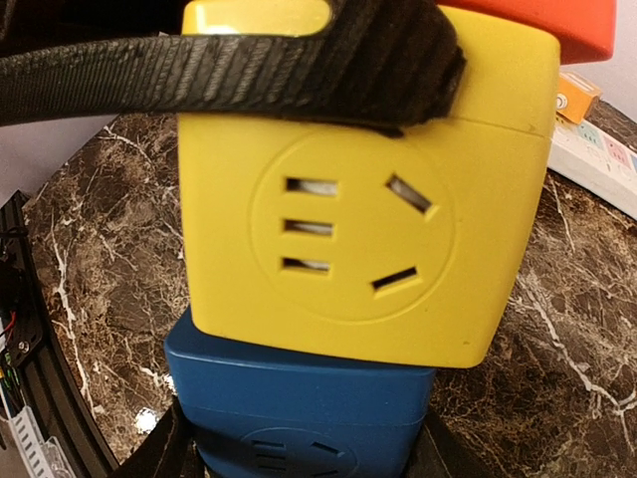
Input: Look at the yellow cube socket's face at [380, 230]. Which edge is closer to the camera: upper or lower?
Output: Upper.
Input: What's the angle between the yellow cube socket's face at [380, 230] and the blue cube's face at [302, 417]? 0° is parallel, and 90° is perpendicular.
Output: 3 deg.
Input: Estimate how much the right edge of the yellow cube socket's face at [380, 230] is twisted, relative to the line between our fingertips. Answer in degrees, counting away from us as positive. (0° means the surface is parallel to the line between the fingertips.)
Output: -8
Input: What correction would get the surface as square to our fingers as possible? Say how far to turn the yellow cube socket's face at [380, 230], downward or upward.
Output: Turn it 3 deg down.
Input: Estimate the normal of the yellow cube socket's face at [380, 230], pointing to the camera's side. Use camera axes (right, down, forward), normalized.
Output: (-0.11, 0.38, -0.92)
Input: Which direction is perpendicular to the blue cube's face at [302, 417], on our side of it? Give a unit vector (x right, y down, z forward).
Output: (-0.08, 0.34, -0.94)
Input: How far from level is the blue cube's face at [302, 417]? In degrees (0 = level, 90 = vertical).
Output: 48 deg.
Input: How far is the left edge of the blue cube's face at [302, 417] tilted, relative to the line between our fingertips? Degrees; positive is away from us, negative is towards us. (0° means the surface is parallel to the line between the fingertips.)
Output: 6
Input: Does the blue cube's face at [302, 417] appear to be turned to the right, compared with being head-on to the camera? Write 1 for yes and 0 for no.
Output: 0
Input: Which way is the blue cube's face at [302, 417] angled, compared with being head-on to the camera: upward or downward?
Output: Down.
